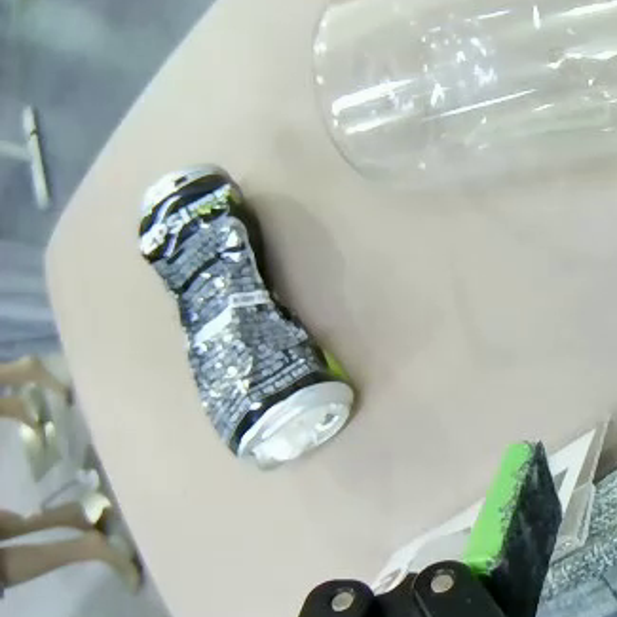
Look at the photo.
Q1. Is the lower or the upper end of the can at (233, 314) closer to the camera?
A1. the lower end

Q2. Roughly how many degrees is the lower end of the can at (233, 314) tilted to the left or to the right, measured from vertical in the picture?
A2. 24° to the right

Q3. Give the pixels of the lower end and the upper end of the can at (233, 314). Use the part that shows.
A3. (302, 454) and (176, 170)

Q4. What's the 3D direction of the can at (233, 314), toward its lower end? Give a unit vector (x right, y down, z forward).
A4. [0.42, 0.80, -0.42]

